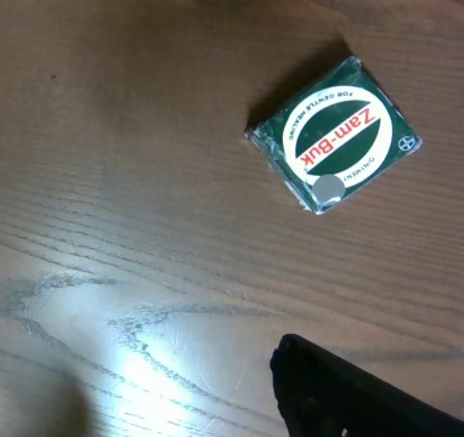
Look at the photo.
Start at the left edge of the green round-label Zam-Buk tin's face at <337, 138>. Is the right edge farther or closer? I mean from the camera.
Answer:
farther
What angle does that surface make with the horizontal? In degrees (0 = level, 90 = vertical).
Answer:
1 degree
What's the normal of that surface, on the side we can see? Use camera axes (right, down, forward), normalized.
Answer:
(0.19, 0.16, -0.97)
